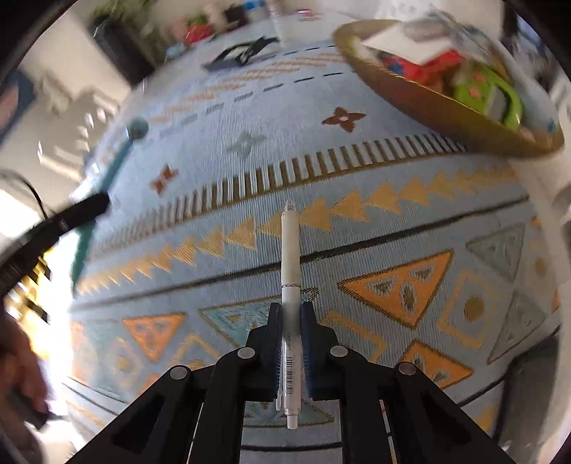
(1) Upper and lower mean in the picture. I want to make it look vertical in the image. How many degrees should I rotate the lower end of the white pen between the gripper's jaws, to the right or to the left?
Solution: 0 degrees.
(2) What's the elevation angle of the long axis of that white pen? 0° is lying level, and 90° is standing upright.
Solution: 0 degrees.
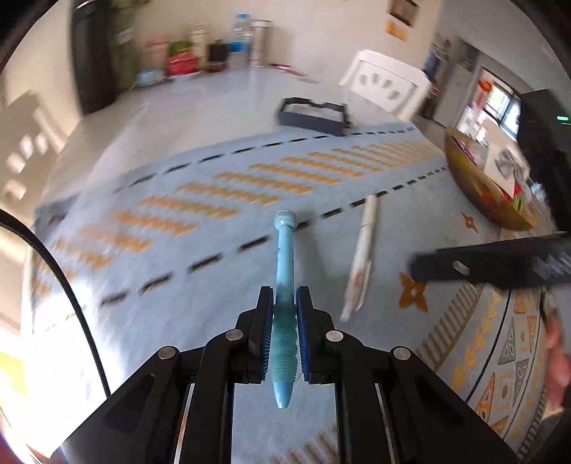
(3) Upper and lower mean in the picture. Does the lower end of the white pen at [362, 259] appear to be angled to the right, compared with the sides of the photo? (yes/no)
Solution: No.
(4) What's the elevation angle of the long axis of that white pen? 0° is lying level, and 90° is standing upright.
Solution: 1 degree.
